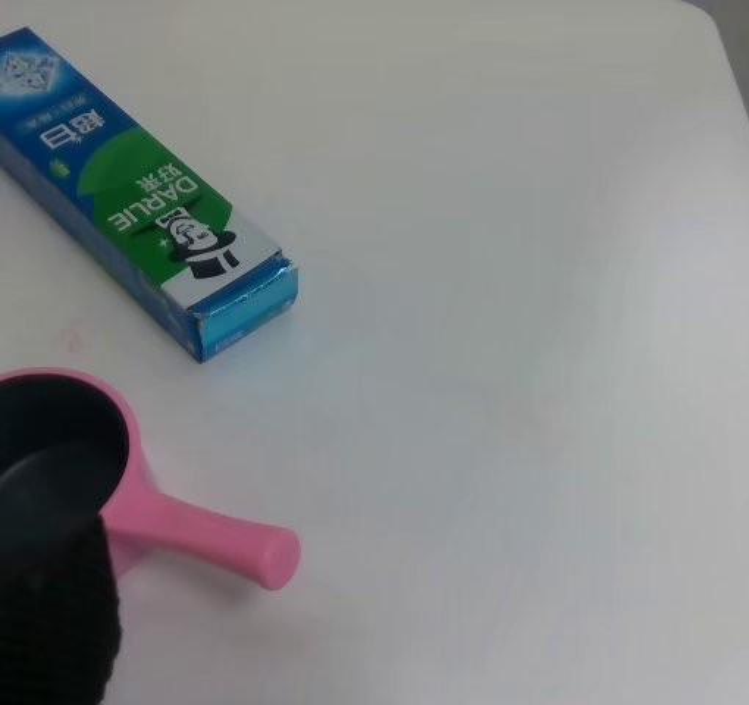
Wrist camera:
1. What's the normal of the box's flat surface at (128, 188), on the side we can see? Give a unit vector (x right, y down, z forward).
(-0.04, -0.56, -0.83)
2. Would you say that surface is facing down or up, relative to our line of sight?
up
